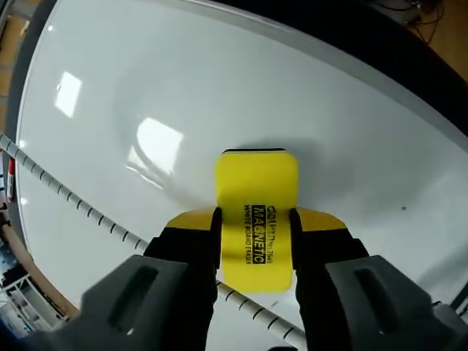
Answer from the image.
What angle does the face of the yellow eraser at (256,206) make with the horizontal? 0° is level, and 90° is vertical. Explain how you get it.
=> Normal (right, down, forward): x=-0.10, y=0.05, z=-0.99
Up: x=-0.13, y=0.23, z=-0.96
Result: 11 degrees.
